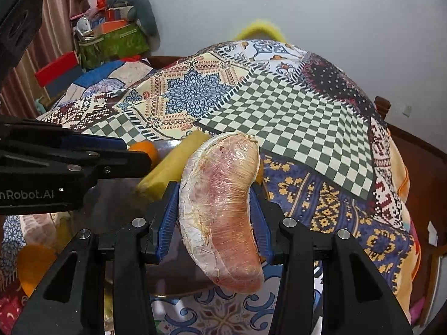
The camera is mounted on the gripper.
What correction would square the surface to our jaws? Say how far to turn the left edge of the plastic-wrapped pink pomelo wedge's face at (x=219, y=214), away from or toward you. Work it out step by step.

Normal (right, down, forward): (0.01, -0.20, -0.98)
Line between the fingertips: (1.00, 0.00, 0.06)
Result: turn it 3 degrees toward me

